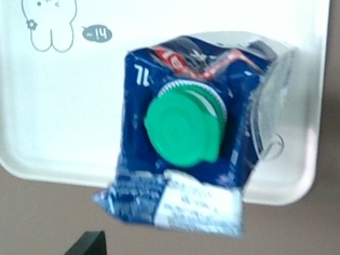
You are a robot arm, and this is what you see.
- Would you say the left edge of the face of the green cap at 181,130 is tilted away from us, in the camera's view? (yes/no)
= Yes.
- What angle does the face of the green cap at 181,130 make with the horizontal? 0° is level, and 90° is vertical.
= 6 degrees.
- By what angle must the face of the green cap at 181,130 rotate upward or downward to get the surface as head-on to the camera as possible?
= Turn it upward by 14 degrees.
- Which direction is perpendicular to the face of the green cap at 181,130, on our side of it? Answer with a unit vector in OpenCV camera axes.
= [-0.41, 0.21, -0.89]
